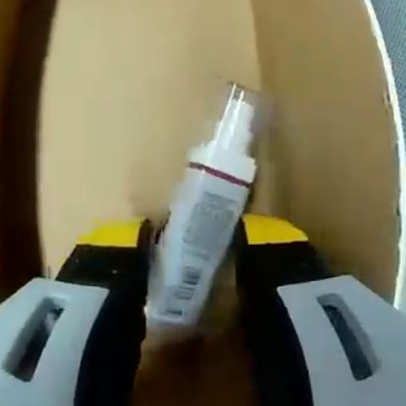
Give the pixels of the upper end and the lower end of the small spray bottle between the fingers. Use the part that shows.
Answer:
<247, 87> and <160, 333>
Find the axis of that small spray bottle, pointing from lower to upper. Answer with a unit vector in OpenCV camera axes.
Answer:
x=0.32, y=-0.95, z=0.03
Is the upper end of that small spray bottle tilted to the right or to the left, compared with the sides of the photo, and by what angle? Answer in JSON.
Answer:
{"direction": "right", "degrees": 20}
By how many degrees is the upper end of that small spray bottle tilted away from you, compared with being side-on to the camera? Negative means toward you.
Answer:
0
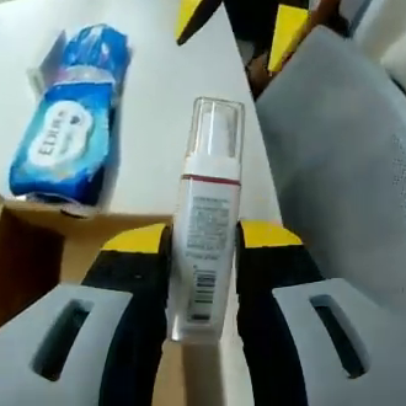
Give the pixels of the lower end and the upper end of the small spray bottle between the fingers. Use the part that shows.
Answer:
<192, 343> and <218, 99>
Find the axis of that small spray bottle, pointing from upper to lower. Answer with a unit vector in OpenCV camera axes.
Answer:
x=-0.10, y=0.98, z=-0.16
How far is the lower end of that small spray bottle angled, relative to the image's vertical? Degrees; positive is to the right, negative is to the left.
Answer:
-6
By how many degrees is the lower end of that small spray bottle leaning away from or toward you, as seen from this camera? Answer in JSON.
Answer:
{"direction": "toward", "degrees": 6}
